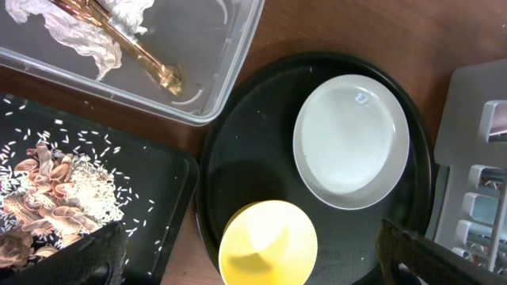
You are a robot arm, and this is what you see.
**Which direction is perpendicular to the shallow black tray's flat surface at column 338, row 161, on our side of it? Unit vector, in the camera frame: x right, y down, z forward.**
x=0.24, y=0.02, z=-0.97

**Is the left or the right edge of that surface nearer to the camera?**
Left.

